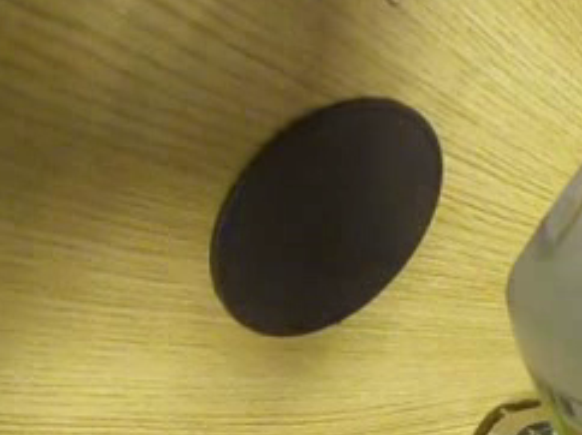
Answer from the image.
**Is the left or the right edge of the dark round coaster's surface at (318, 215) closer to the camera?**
The left edge.

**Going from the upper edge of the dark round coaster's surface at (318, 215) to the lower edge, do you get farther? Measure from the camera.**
Yes.

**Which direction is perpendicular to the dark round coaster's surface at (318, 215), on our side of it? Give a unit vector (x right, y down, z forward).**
(0.51, 0.49, -0.71)

